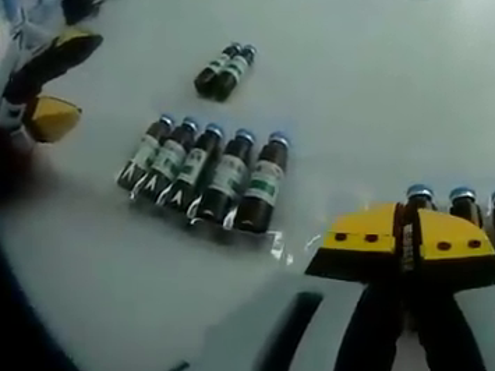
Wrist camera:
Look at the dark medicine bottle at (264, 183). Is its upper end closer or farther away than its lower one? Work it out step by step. Ends: upper (283, 134); lower (248, 233)
Axis, lower to upper (right, down, forward): [0.35, -0.79, 0.50]
Result: Farther away.
